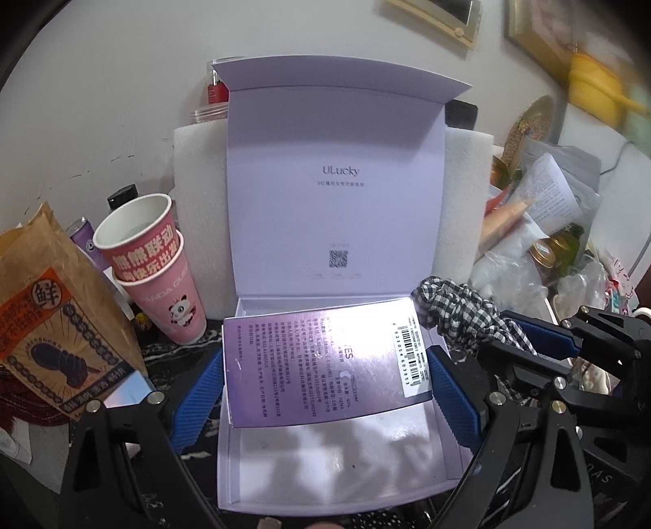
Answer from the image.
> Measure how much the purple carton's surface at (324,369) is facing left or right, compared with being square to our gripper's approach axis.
right by 2 degrees
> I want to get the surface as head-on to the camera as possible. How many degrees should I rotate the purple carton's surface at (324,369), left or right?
turn it left by 2 degrees
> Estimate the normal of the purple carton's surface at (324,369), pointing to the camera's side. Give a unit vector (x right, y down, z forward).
x=0.04, y=-0.46, z=-0.88
